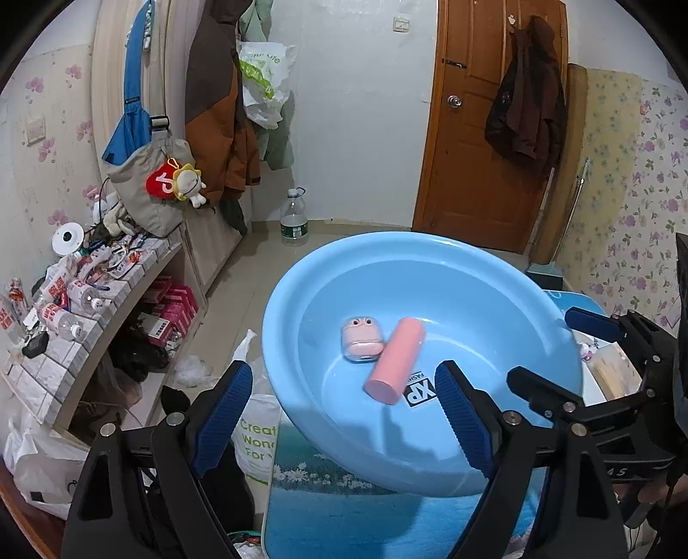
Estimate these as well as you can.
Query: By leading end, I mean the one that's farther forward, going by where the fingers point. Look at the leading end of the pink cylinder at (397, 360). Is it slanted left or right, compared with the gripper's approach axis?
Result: right
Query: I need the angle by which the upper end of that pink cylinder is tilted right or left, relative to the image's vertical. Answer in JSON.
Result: {"direction": "right", "degrees": 23}
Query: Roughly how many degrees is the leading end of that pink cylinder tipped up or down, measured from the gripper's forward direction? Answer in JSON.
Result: {"direction": "up", "degrees": 22}
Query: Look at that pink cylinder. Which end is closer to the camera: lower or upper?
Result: the lower end
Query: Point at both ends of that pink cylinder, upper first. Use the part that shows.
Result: (414, 318) and (379, 401)
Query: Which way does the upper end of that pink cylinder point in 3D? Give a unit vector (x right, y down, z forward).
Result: (0.43, -0.51, 0.74)
